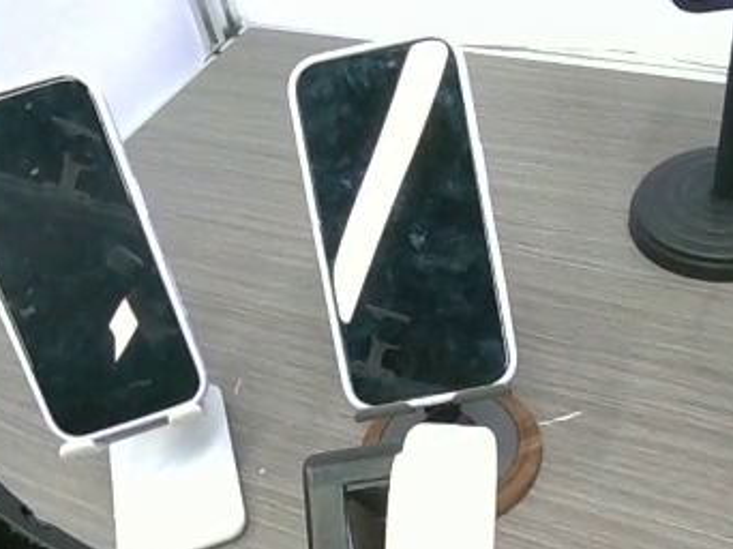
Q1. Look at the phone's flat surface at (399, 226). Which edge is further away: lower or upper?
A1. upper

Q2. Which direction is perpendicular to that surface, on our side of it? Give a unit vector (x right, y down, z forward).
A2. x=-0.16, y=-0.17, z=-0.97

